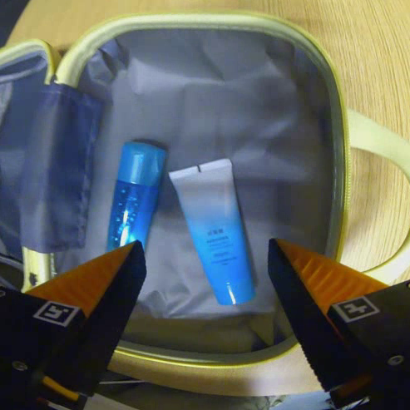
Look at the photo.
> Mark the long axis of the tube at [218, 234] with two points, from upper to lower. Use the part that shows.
[199, 164] and [238, 304]
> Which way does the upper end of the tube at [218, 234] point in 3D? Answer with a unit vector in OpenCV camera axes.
(-0.23, -0.97, 0.00)
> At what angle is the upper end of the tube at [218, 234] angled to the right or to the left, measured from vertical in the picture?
16° left
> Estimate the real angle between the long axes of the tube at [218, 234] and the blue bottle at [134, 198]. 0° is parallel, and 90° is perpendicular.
27°
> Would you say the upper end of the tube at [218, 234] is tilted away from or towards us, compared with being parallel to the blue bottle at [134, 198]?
away
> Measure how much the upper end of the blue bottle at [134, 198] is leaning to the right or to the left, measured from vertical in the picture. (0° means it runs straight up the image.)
10° right
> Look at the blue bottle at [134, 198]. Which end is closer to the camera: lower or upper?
upper
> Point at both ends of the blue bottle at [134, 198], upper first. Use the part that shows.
[145, 143] and [125, 253]
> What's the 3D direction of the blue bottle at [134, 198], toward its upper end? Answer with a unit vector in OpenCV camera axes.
(0.19, -0.96, -0.21)
